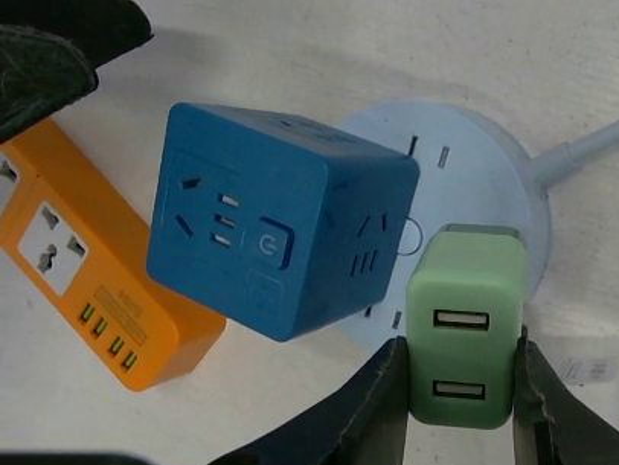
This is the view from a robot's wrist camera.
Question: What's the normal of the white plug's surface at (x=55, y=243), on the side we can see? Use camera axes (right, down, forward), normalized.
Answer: x=-0.54, y=0.11, z=-0.83

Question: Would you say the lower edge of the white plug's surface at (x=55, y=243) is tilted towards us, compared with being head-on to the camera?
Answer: no

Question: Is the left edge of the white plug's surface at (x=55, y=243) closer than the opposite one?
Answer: no

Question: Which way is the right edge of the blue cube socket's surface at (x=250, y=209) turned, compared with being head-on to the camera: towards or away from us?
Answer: towards

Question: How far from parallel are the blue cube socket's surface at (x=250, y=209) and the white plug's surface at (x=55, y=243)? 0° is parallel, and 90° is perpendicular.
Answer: 2°

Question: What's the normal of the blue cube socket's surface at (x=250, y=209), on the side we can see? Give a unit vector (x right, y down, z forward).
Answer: x=-0.57, y=0.10, z=-0.81

